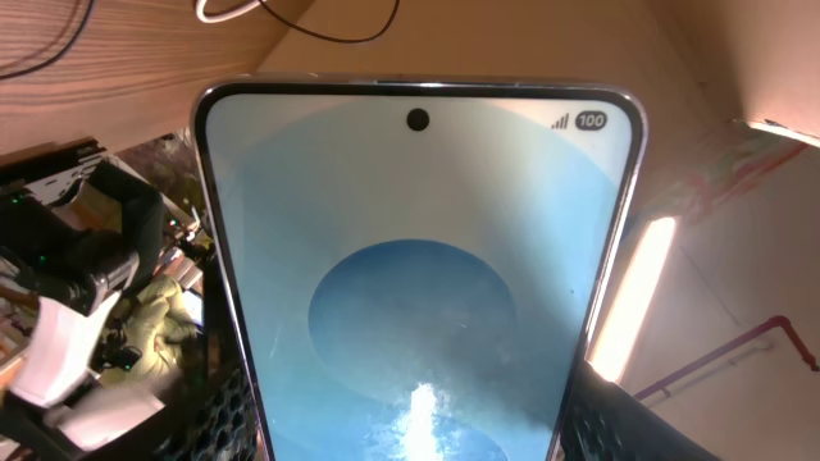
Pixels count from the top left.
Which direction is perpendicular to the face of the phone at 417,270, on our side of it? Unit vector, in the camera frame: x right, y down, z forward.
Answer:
[-0.01, 0.40, -0.91]
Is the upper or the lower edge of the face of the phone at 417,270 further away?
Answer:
The lower edge
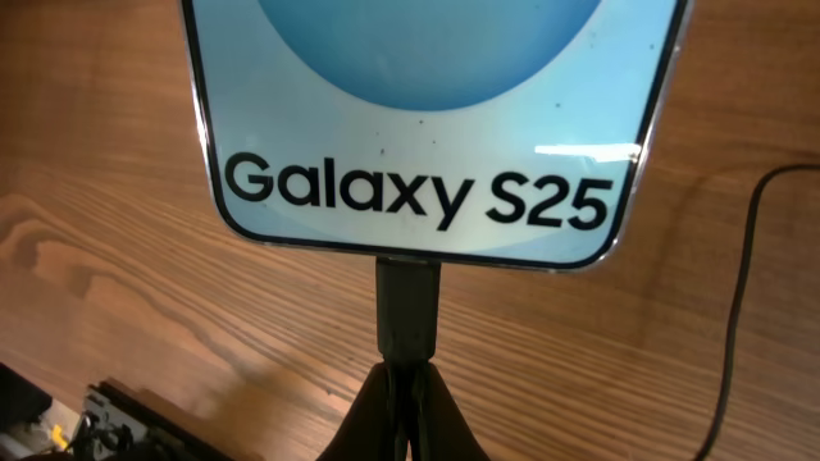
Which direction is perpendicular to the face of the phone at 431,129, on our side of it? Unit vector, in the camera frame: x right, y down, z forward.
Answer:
[-0.12, 0.42, -0.90]
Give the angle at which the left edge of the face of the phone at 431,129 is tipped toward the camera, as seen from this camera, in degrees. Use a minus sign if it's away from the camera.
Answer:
-4
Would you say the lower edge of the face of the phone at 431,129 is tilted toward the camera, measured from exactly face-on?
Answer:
No
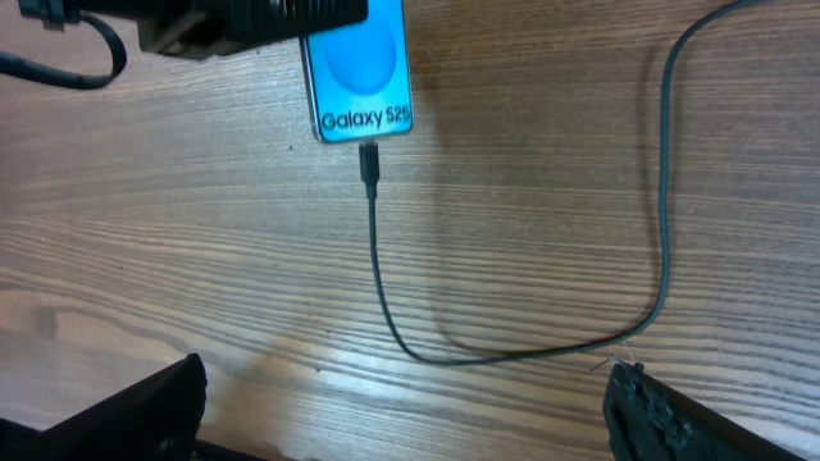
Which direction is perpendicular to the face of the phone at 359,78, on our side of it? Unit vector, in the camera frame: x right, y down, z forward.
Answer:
[0.54, 0.21, -0.81]
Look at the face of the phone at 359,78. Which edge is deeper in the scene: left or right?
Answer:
The right edge
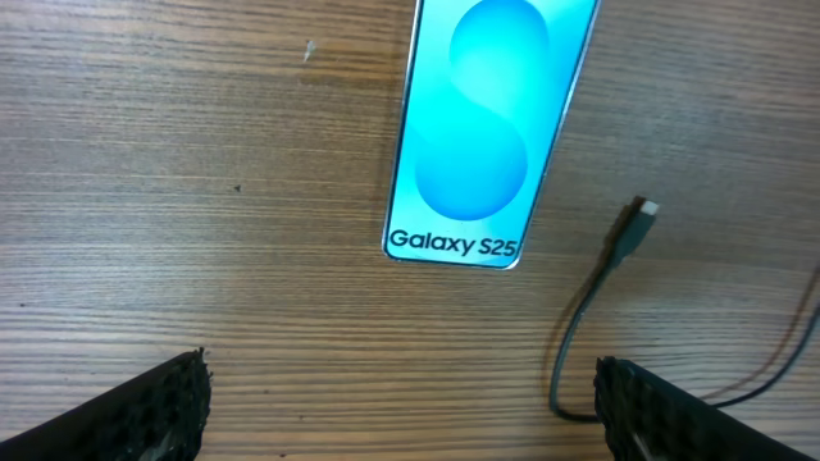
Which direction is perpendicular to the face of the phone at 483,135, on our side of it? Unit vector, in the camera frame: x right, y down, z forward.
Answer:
[0.09, 0.46, -0.89]
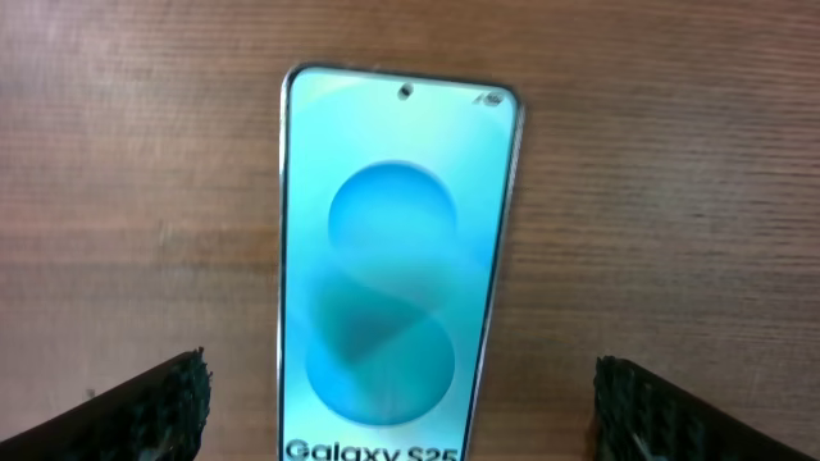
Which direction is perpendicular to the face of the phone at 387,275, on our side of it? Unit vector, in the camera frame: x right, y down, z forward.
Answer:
[0.03, 0.24, -0.97]
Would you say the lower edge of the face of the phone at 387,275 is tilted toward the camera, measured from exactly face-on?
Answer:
No
